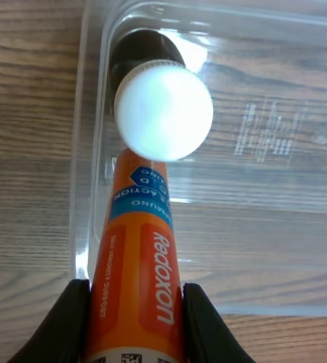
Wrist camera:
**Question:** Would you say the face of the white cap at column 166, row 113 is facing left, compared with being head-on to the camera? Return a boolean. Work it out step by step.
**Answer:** Normal (right, down, forward): x=0.13, y=0.34, z=-0.93
Result: False

